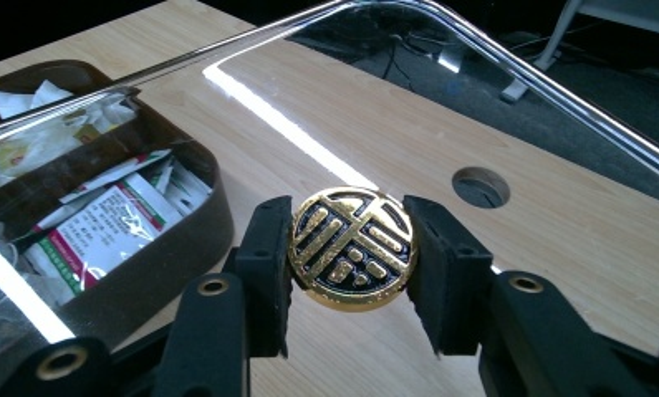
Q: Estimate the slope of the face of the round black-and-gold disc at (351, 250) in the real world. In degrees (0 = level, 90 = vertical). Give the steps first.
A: Normal (right, down, forward): (-0.04, -0.53, -0.85)
Up: (0.03, -0.64, -0.77)
Result: 9 deg
